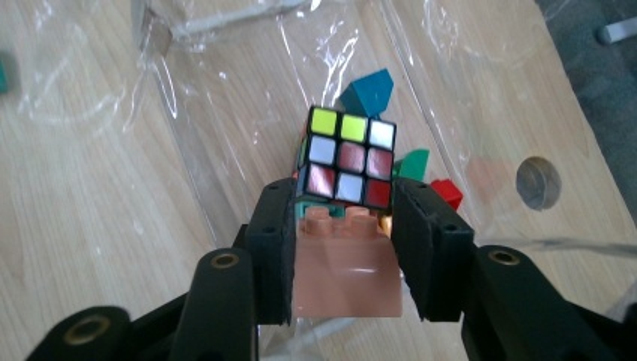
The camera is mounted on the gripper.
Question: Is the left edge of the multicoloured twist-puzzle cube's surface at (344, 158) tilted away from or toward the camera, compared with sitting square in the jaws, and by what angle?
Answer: 11 degrees toward the camera

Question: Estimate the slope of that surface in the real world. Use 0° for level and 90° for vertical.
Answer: 2 degrees

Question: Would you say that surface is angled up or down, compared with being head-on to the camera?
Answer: up

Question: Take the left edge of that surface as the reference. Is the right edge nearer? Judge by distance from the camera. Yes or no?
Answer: no

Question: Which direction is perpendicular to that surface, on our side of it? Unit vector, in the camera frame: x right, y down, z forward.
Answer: x=0.20, y=-0.13, z=-0.97

